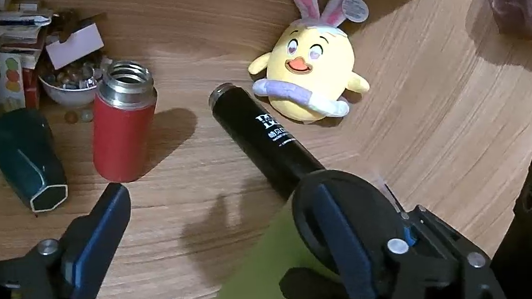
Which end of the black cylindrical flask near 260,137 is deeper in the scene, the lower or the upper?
Upper
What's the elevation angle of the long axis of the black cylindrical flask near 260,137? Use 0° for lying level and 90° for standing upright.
2°
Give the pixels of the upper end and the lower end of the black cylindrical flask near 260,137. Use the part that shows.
216,87 and 303,188
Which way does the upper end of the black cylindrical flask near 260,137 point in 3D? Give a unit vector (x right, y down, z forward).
x=-0.59, y=-0.70, z=0.41
